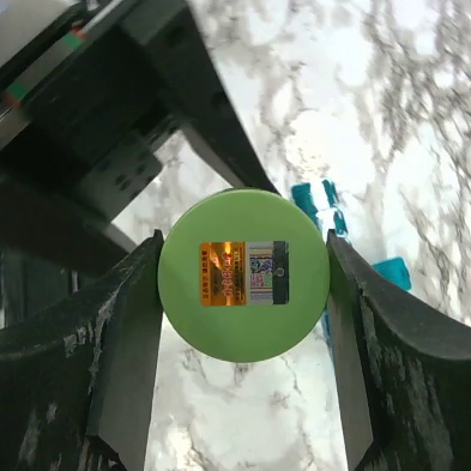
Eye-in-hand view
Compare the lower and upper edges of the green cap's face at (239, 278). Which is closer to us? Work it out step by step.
Normal (right, down, forward): x=0.00, y=0.11, z=-0.99
Result: upper
